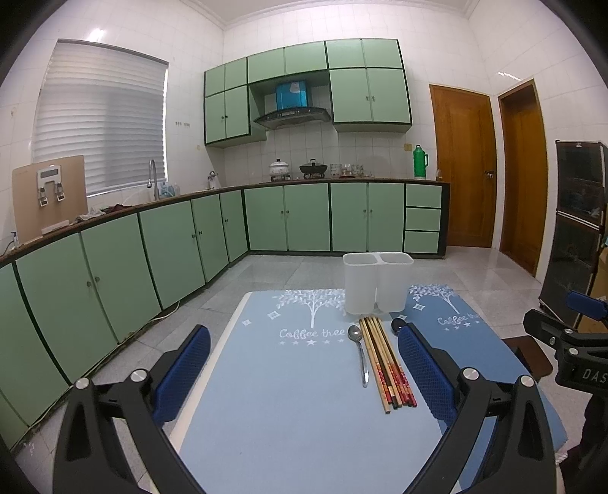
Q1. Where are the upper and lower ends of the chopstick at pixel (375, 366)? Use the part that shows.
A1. (360, 319) and (389, 413)

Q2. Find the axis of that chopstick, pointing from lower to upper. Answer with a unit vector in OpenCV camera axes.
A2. (0.02, -0.29, 0.96)

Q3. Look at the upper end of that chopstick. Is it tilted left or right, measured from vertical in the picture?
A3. left

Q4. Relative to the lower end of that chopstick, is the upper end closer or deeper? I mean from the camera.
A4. deeper

